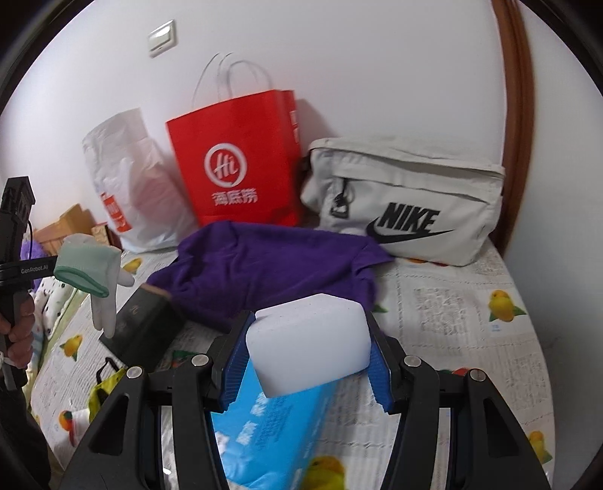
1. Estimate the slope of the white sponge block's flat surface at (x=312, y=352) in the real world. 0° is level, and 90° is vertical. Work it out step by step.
Normal (right, down, forward): [-0.02, -0.20, -0.98]
Up: [-0.11, -0.81, -0.58]
Result: 43 deg
